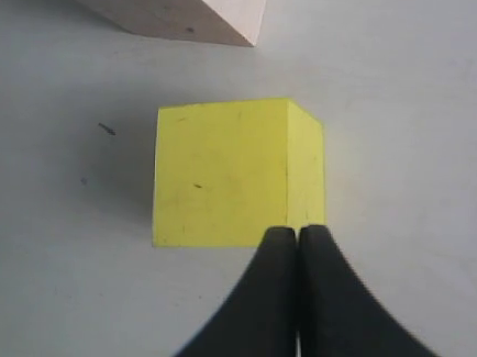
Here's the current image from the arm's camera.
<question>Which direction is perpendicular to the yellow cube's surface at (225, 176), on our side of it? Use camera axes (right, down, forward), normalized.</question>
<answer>[-0.41, -0.09, -0.91]</answer>
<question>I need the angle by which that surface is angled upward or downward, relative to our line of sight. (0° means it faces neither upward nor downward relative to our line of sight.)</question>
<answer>Up by 6°</answer>
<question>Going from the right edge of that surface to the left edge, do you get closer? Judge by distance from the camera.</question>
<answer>No</answer>
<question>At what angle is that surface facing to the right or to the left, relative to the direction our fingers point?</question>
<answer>Left by 23°</answer>
